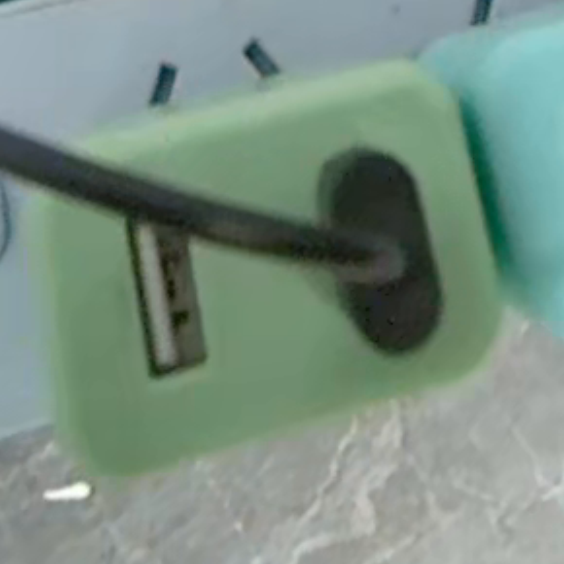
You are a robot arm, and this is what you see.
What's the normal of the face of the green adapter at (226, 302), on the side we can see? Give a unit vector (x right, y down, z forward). (0.06, 0.12, -0.99)
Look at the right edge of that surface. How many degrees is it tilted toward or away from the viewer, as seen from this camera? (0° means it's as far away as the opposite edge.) 2 deg away
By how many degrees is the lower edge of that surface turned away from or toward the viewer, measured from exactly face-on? 8 deg away
